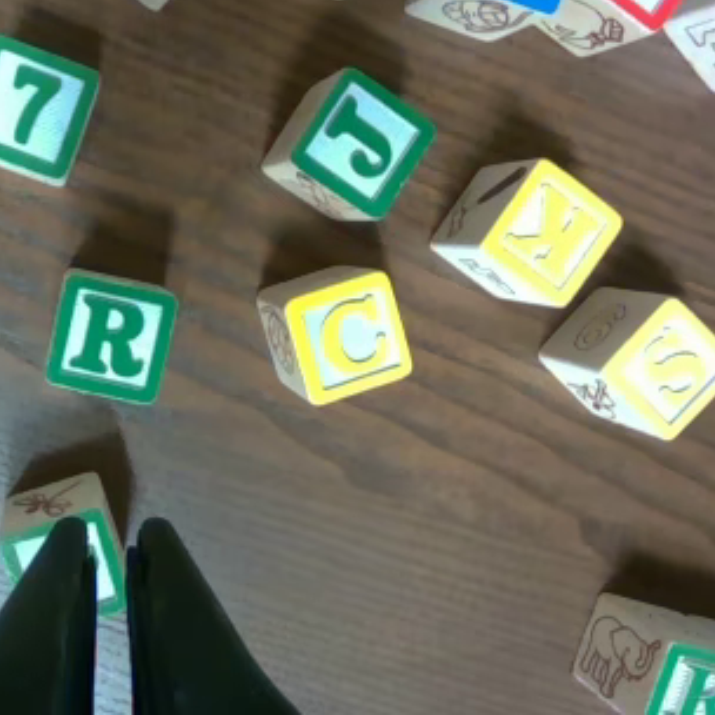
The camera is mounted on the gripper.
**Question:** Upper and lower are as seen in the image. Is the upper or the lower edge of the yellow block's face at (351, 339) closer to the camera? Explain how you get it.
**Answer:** Normal (right, down, forward): (0.36, 0.16, -0.92)
Result: upper

